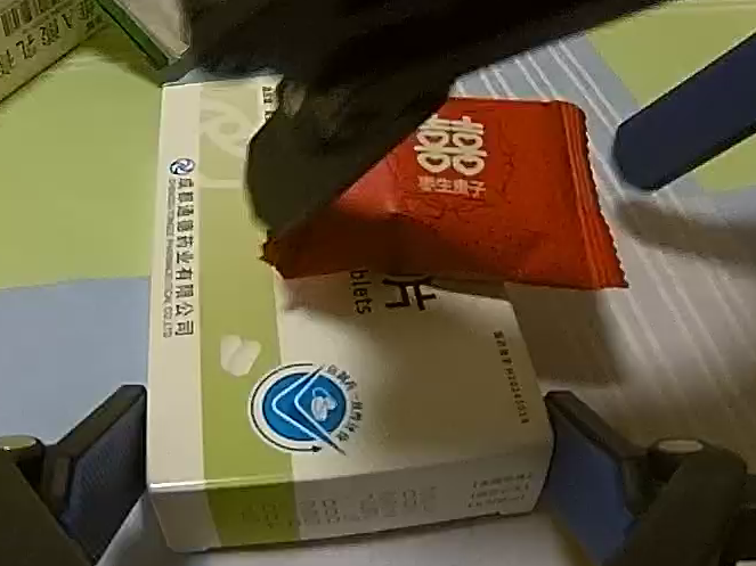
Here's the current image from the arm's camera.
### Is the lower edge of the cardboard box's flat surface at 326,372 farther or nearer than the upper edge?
Nearer

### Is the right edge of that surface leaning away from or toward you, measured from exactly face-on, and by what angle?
2° toward me

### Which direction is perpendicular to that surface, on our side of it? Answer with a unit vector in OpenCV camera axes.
x=0.01, y=-0.65, z=-0.76

